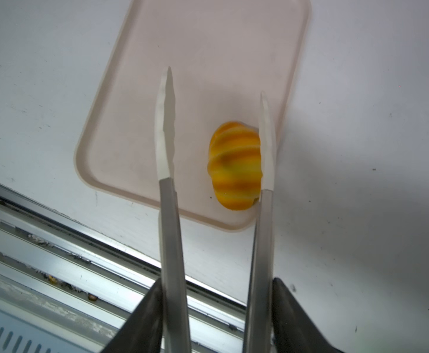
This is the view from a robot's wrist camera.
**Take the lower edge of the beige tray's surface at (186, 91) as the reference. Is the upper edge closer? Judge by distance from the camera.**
No.

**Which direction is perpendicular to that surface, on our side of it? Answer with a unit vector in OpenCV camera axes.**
x=0.03, y=-0.11, z=-0.99

